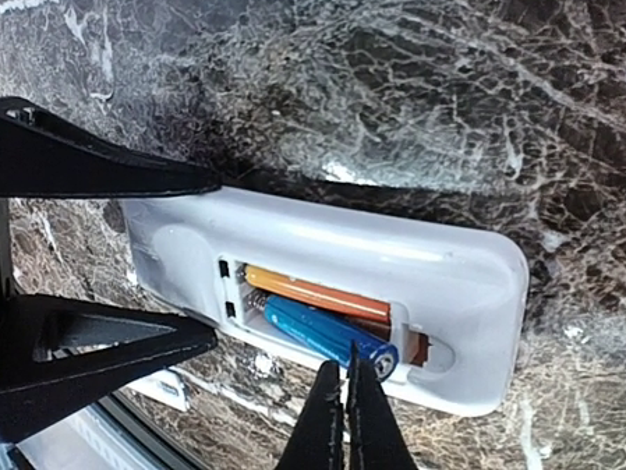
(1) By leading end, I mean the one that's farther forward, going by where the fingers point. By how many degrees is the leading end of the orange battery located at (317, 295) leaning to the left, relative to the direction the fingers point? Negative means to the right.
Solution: 62
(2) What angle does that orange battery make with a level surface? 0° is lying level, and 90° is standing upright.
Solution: 1 deg
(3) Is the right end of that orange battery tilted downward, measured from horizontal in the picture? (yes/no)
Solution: yes
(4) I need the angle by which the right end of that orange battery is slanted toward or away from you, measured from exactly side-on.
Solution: 30 deg toward me
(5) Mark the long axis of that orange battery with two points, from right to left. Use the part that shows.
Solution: (391, 314) and (244, 273)
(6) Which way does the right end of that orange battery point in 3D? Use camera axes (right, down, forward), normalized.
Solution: (0.84, 0.18, -0.51)
